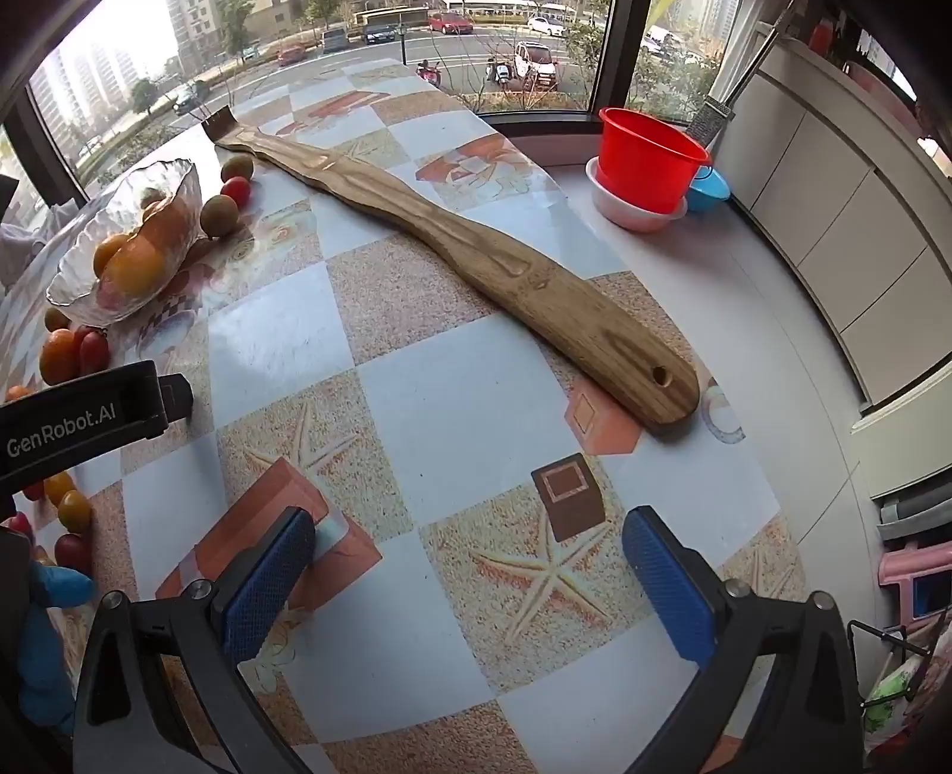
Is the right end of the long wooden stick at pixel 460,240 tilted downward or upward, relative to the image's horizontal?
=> Downward
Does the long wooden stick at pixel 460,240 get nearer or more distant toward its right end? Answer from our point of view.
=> Nearer
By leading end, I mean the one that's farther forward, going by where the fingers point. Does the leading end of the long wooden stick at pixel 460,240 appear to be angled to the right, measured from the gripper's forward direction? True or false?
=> False
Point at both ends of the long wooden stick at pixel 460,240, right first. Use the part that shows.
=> 693,411 and 201,126
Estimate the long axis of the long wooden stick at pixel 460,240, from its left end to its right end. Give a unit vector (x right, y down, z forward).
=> (0.75, 0.61, -0.27)
